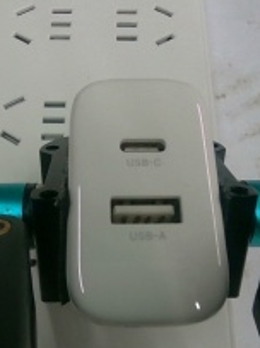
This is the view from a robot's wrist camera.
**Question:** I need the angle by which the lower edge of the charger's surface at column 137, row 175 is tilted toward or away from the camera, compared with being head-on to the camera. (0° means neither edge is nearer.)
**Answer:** 27 deg toward

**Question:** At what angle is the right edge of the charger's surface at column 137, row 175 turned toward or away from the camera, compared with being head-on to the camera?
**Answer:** 5 deg away

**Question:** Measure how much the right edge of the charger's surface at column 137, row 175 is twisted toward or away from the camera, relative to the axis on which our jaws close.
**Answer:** 2 deg toward

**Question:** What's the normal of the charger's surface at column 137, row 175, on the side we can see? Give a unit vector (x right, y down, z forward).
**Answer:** [0.05, -0.45, -0.89]

